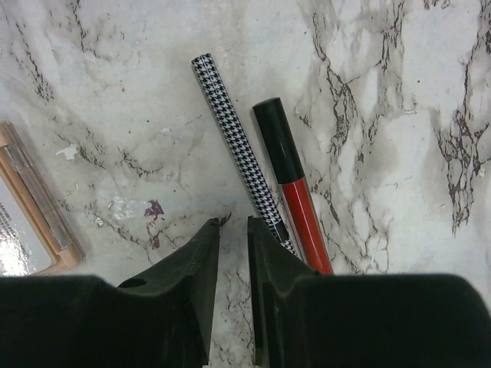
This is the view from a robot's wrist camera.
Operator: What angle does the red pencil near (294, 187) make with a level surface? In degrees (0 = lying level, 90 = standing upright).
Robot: 1 deg
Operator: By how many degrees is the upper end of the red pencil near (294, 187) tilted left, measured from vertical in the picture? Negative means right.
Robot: 18
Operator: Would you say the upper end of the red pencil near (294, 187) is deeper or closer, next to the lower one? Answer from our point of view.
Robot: closer
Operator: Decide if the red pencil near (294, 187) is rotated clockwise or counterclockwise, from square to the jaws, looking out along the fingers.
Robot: counterclockwise
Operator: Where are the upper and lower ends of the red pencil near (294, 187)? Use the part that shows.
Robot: (266, 100) and (323, 276)
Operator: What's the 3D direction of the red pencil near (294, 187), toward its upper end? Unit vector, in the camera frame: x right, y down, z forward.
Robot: [-0.34, -0.91, -0.24]
